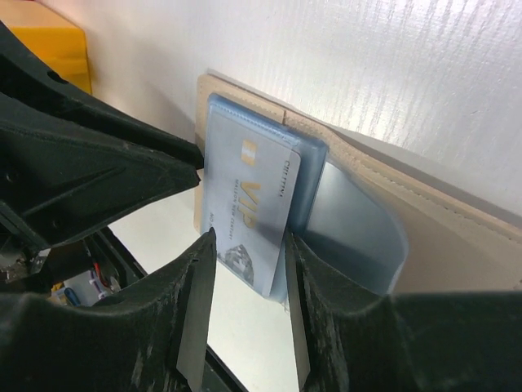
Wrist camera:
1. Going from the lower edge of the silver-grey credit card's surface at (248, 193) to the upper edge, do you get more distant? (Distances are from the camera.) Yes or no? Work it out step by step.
Normal (right, down, forward): (-0.68, 0.28, -0.67)
Result: No
